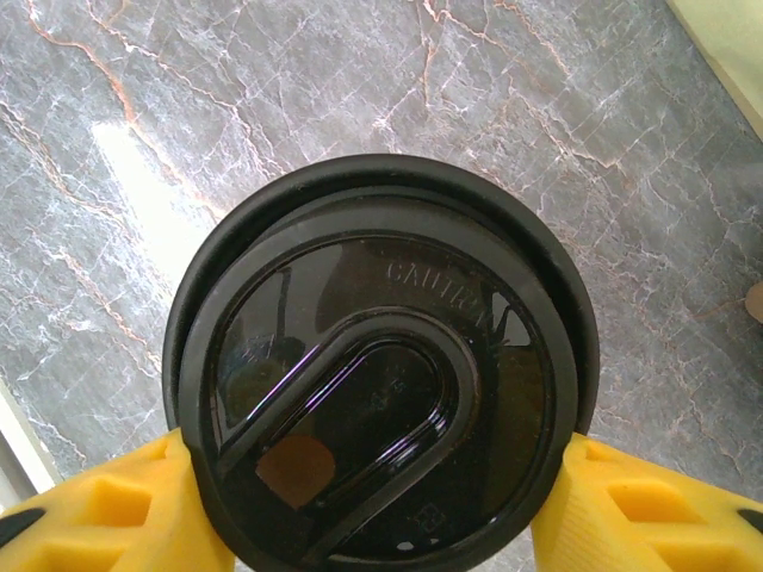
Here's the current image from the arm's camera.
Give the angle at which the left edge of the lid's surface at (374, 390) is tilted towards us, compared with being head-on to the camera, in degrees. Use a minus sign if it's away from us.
-2
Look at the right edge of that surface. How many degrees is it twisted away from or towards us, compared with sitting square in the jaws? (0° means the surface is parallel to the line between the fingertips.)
0 degrees
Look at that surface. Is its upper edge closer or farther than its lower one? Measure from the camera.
Closer
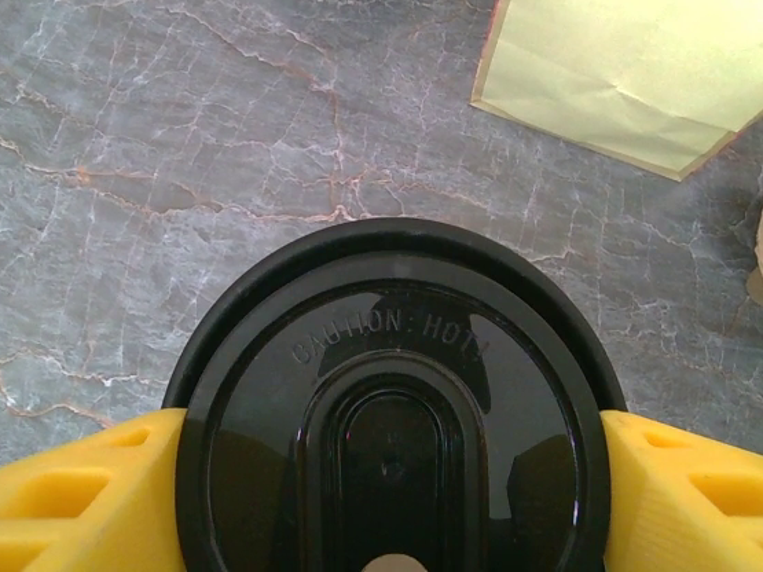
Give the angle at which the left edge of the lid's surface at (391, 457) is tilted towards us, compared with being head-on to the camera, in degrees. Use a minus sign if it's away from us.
3
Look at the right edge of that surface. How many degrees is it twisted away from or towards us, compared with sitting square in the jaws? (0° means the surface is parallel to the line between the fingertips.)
Away by 3 degrees
